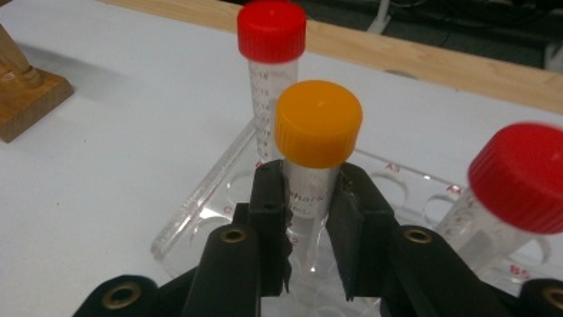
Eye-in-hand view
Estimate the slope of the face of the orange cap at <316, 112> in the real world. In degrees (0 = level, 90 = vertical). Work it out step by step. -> Normal (right, down, forward): [0.00, -0.60, -0.80]
Up: [0.00, -0.64, -0.77]
Result: 3°
